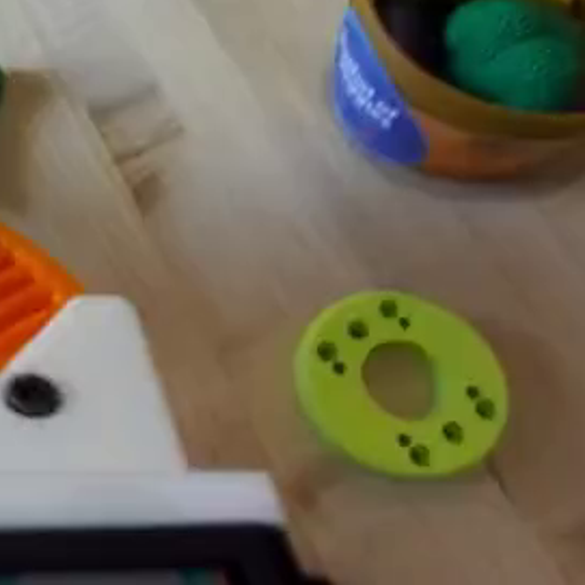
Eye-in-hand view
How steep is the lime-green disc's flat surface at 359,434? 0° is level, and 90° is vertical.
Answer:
0°
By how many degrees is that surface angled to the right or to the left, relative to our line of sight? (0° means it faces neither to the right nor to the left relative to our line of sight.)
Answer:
20° right
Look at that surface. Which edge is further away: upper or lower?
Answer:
upper
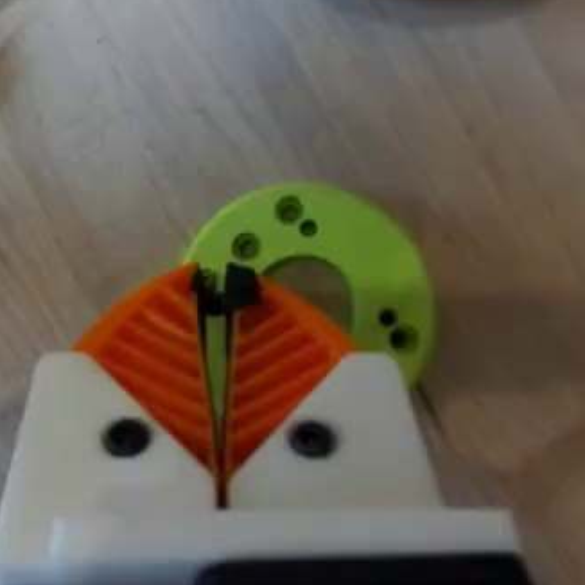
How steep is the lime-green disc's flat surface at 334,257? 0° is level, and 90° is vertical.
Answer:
1°
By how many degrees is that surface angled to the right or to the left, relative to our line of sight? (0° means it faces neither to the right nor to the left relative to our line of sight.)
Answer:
8° right
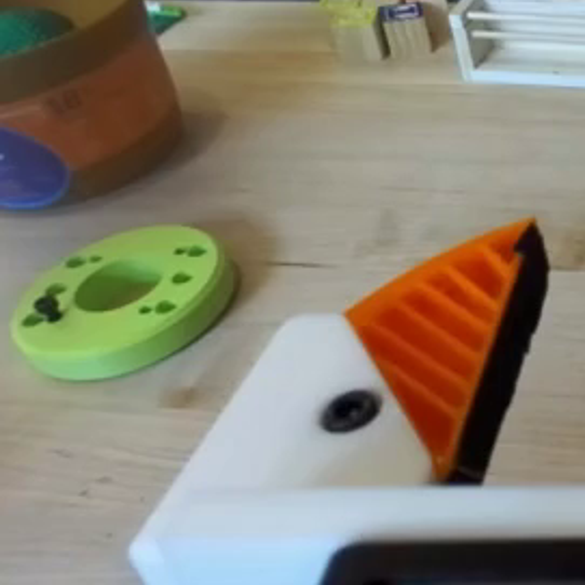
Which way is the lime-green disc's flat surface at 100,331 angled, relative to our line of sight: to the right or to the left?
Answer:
left
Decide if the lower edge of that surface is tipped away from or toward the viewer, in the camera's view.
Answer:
toward
